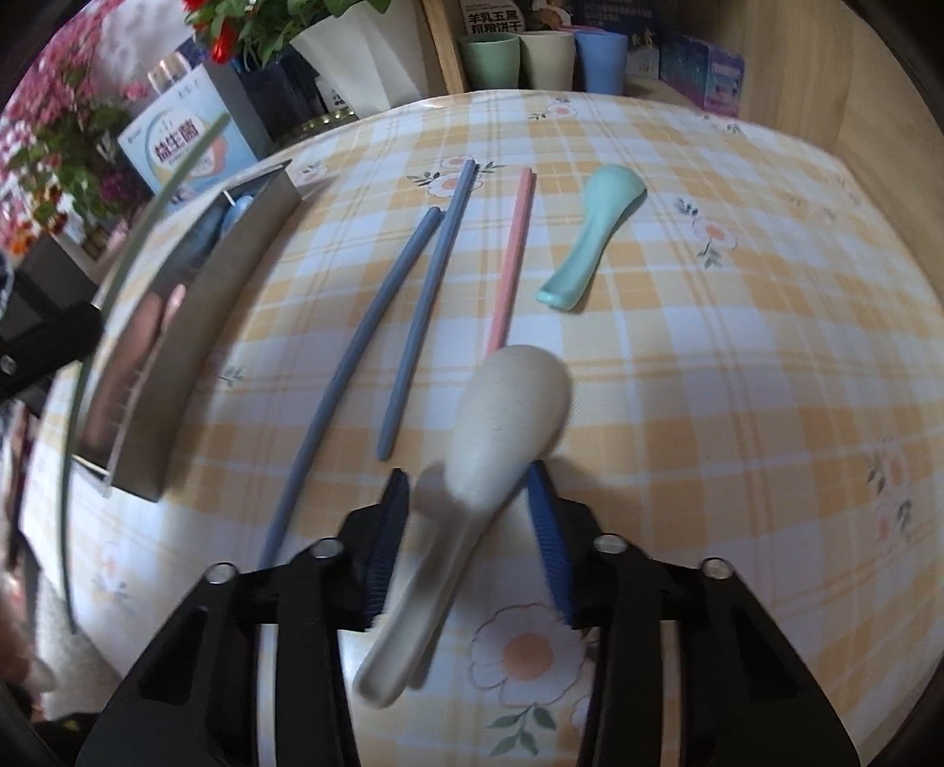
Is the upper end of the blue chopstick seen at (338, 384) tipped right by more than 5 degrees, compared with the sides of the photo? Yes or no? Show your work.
Ends: upper (438, 208); lower (262, 569)
Result: Yes
